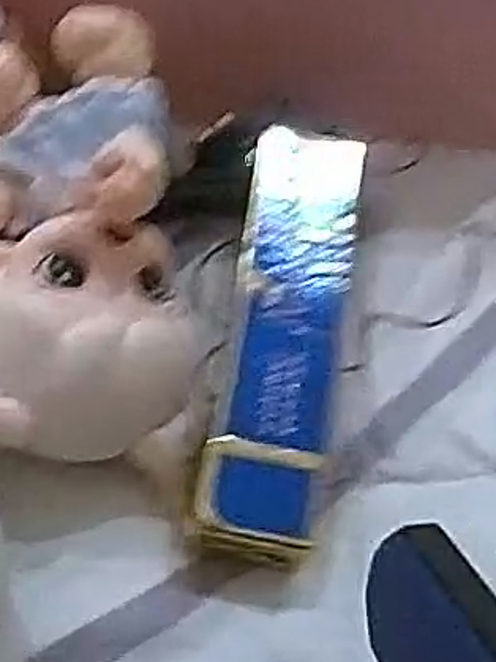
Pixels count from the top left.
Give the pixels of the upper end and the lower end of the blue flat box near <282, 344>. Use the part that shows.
<311, 130> and <244, 557>
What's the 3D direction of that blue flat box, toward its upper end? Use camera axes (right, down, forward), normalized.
(0.15, -0.88, 0.46)
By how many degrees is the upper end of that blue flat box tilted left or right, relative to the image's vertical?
right by 9 degrees
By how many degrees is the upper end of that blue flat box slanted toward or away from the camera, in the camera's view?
away by 28 degrees
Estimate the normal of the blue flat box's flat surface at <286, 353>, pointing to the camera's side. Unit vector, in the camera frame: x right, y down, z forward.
(0.17, -0.43, -0.89)
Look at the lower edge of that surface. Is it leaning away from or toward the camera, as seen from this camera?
toward
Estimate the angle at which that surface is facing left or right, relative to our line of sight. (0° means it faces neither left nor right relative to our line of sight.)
right by 13 degrees
